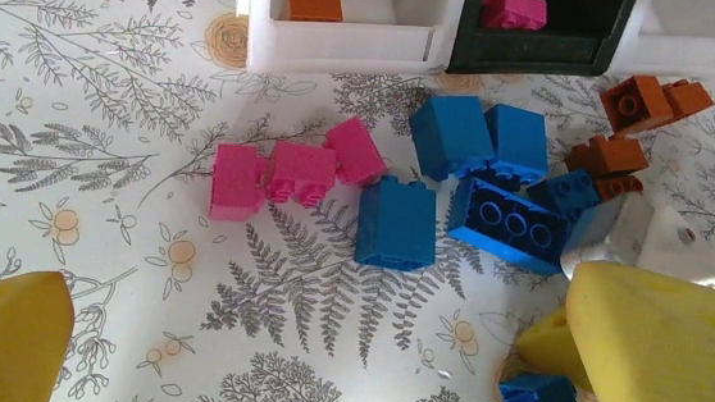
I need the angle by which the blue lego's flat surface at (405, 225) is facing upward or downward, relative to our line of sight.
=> 13° up
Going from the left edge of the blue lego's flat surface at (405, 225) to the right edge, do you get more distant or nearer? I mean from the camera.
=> More distant
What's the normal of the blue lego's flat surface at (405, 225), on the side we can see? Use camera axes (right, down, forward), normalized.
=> (0.31, -0.25, -0.91)
